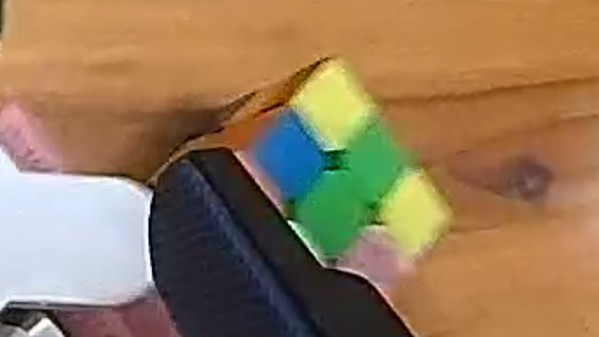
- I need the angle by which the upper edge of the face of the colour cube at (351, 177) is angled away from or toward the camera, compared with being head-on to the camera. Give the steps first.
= Normal (right, down, forward): [0.52, -0.18, -0.84]
Result: 12° away.
